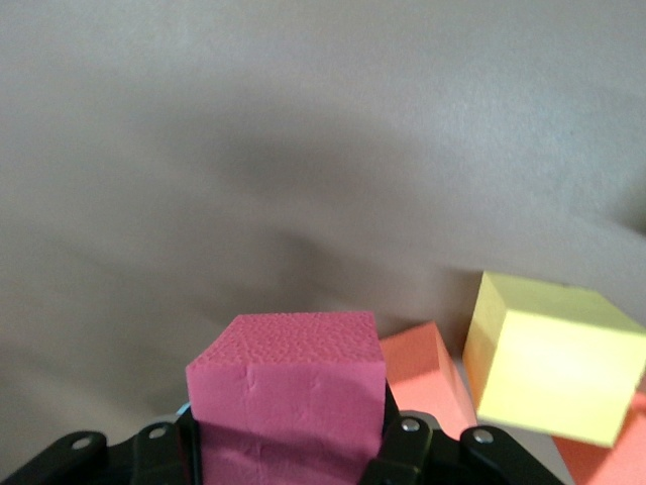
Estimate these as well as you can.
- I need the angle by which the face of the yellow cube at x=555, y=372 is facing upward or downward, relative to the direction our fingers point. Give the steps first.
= Normal (right, down, forward): x=-0.19, y=0.24, z=-0.95
Fingers: x=0.00, y=-0.11, z=0.99
Result: down by 8 degrees
